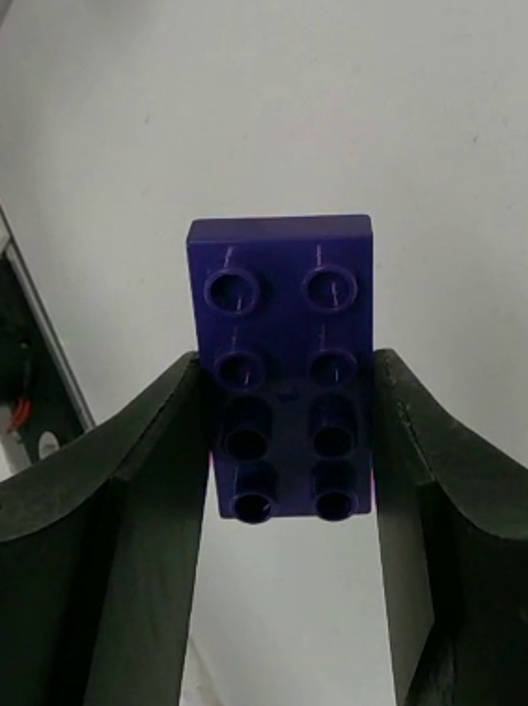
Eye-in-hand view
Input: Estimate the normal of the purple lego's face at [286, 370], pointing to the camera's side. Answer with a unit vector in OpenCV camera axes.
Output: [-0.04, 0.48, -0.88]
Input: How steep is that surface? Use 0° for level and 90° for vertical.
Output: 47 deg
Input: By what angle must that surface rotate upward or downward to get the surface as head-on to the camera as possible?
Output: turn it 30 deg up
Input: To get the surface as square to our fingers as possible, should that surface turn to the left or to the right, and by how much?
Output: turn it 2 deg left
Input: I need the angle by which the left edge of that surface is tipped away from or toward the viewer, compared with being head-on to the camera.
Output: 1 deg away
